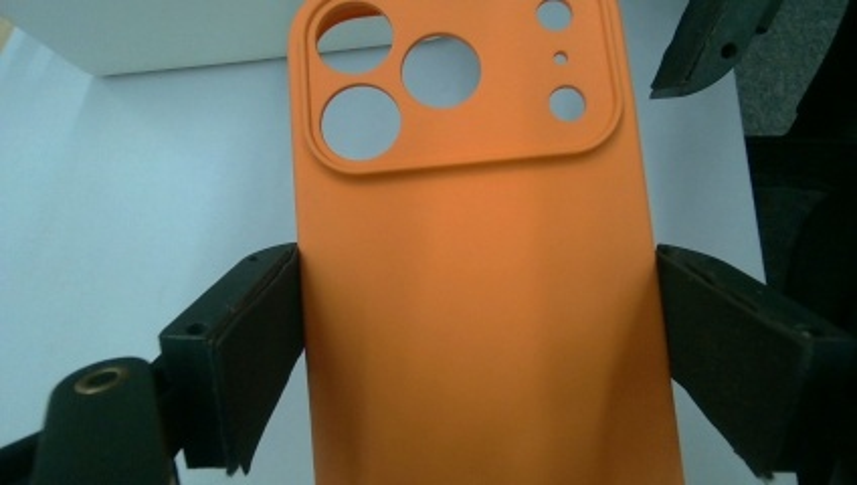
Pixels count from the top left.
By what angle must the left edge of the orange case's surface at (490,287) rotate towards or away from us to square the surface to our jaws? turn it 1 degree towards us
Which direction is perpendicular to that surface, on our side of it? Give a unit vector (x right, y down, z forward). (-0.02, -0.09, -1.00)
